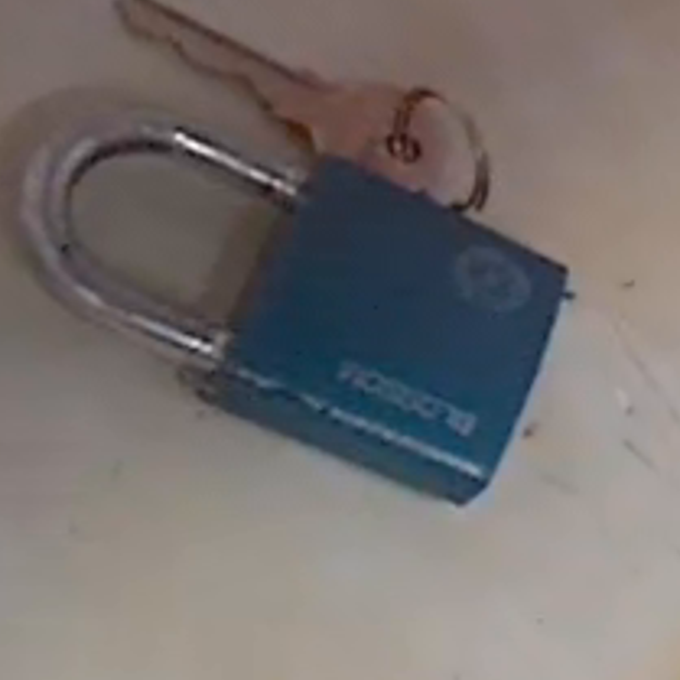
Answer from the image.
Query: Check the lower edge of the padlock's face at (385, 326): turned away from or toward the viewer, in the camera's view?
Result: toward
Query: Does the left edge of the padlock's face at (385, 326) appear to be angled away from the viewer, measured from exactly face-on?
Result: no
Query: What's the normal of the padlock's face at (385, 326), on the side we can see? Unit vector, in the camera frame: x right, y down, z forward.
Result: x=0.32, y=-0.40, z=-0.86
